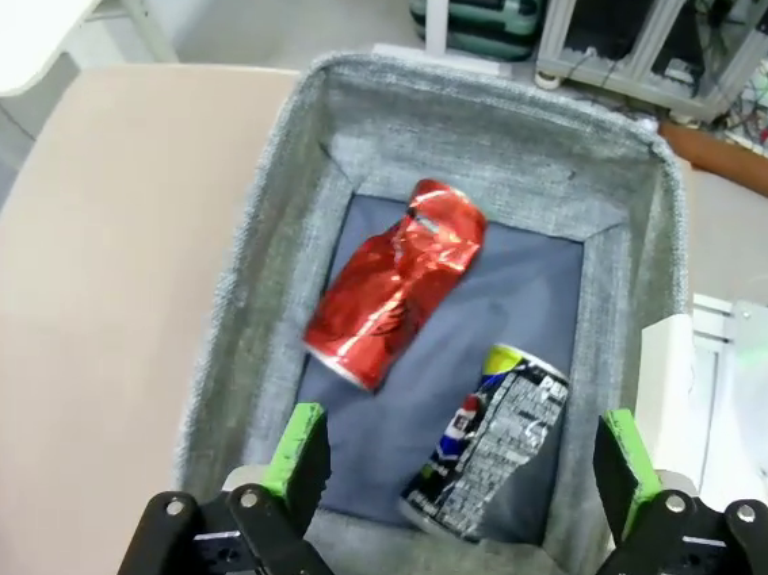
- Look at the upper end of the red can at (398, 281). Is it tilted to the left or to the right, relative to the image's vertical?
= Right
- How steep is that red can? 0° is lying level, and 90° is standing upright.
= 1 deg
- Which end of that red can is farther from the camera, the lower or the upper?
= Upper
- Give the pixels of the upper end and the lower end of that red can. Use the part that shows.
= (468, 197) and (329, 365)
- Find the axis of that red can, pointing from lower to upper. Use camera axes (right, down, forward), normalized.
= [0.63, -0.75, 0.20]
